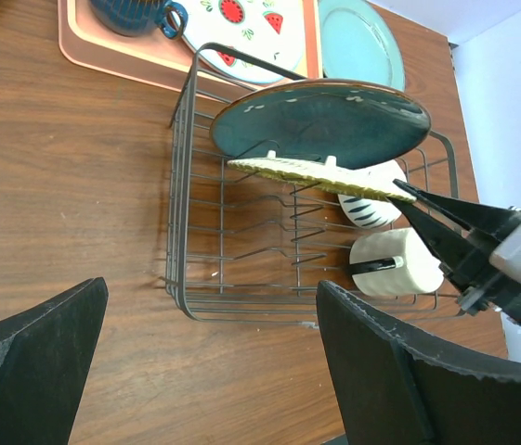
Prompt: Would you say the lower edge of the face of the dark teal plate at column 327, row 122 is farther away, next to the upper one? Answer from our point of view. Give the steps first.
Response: Normal (right, down, forward): (-0.04, 0.99, -0.17)
Result: Yes.

